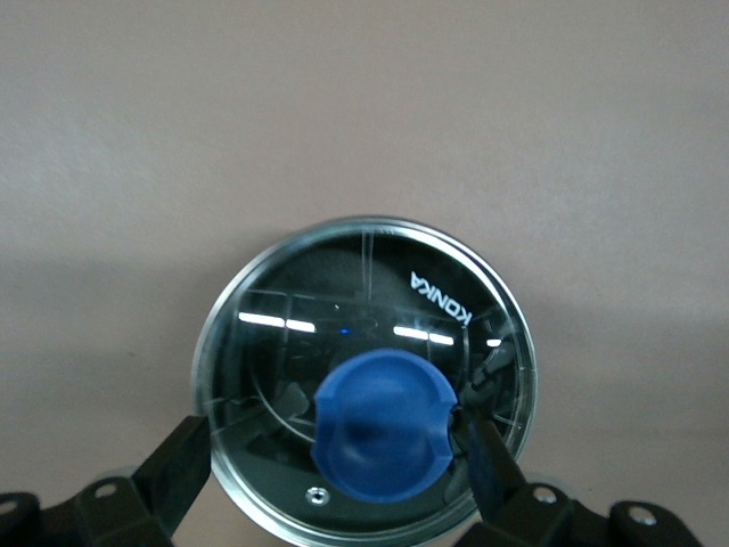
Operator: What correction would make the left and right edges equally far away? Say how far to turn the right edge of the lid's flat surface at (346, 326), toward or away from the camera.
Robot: Turn it 1 deg toward the camera
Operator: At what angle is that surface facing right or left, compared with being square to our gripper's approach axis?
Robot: 4 deg right
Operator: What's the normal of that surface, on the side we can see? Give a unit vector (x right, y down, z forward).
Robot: [0.06, 0.04, -1.00]
